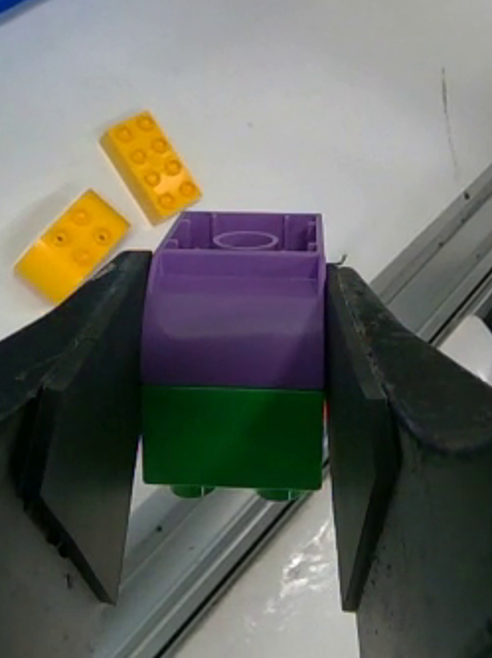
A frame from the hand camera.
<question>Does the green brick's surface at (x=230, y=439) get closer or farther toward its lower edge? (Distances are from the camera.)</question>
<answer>farther</answer>
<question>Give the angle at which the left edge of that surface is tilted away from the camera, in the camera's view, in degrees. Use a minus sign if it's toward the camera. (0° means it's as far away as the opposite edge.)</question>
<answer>5</answer>
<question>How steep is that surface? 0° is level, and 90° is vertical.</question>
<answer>44°</answer>
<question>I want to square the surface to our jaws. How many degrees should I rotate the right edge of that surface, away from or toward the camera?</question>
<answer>turn it away from the camera by 2°</answer>
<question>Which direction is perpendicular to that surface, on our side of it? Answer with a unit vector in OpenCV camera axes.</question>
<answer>[-0.07, 0.39, -0.92]</answer>
